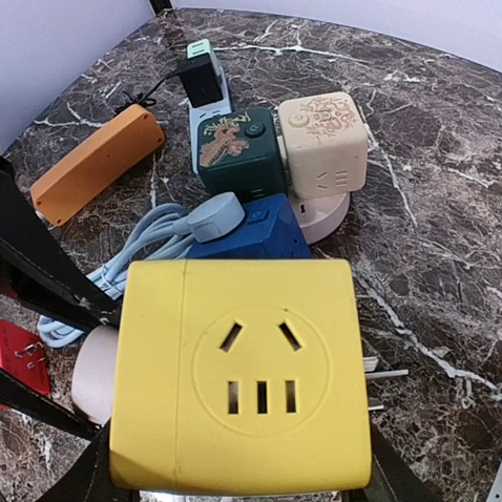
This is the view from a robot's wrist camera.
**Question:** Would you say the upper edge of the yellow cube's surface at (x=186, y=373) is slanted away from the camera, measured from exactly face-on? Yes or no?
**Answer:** Yes

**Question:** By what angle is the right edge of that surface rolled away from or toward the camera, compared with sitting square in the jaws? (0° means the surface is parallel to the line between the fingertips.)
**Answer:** 1° away

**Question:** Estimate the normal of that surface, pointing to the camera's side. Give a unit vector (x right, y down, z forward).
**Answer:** x=0.01, y=-0.48, z=-0.88

